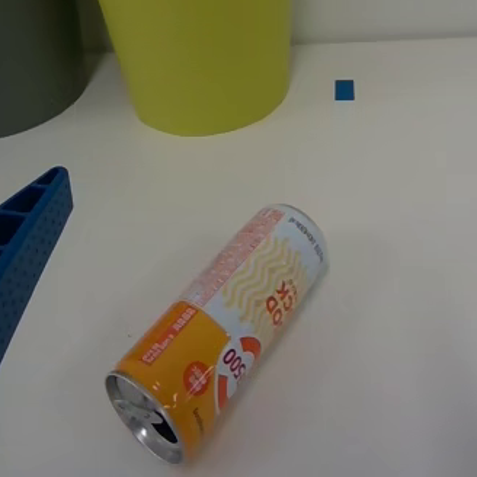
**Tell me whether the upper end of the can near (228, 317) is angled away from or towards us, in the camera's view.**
away

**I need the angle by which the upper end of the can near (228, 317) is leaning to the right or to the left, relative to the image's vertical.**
right by 37 degrees

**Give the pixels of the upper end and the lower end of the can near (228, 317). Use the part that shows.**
(305, 214) and (138, 439)

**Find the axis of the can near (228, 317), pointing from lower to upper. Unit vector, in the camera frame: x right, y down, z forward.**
(0.57, -0.64, 0.51)

